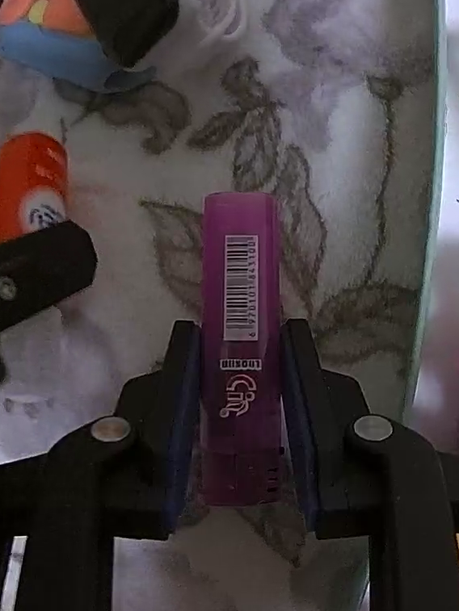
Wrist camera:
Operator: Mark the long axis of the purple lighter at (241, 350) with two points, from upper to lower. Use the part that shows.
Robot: (237, 193) and (244, 505)
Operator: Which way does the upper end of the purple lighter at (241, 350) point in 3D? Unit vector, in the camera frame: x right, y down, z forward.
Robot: (-0.02, -1.00, 0.09)
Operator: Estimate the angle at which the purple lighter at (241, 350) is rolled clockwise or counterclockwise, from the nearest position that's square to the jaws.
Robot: 2° counterclockwise
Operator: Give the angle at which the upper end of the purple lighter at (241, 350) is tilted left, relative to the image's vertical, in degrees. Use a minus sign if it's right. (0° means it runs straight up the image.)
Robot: 1
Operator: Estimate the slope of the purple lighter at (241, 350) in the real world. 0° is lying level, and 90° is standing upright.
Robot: 2°
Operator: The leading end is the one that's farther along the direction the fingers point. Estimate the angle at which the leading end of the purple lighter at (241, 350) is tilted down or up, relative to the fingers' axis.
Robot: 59° up
